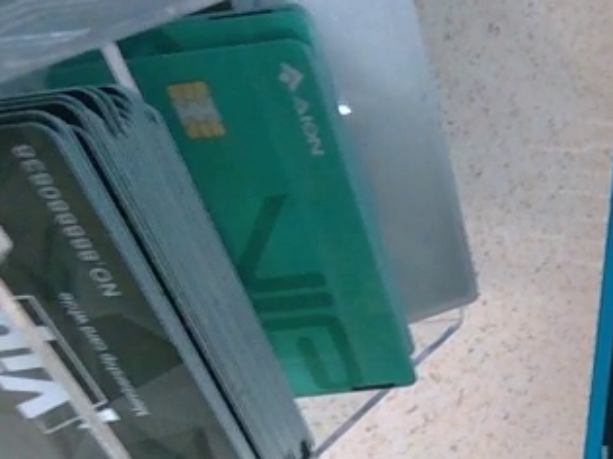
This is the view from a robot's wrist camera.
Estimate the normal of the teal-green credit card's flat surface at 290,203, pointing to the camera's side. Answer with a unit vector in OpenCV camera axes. x=-0.24, y=0.47, z=-0.85
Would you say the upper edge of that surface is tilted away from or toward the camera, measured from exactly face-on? toward
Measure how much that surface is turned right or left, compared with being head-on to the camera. left by 16 degrees
